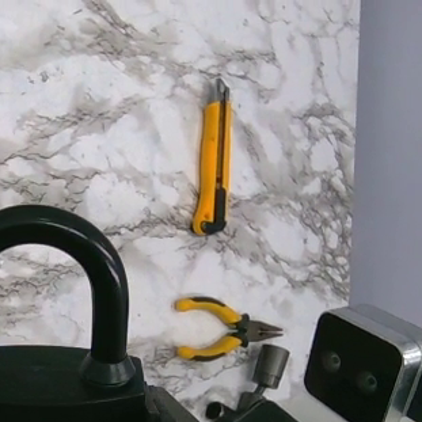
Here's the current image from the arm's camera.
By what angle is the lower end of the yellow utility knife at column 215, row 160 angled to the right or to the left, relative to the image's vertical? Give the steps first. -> Ends: lower column 210, row 235; upper column 220, row 79
Result: left by 4°
